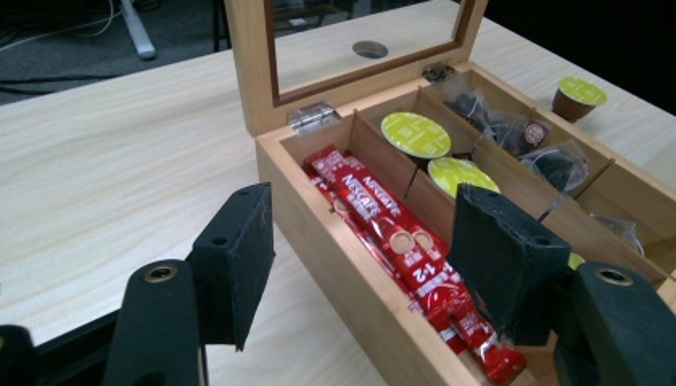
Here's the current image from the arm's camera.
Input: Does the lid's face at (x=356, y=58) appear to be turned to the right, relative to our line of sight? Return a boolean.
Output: true
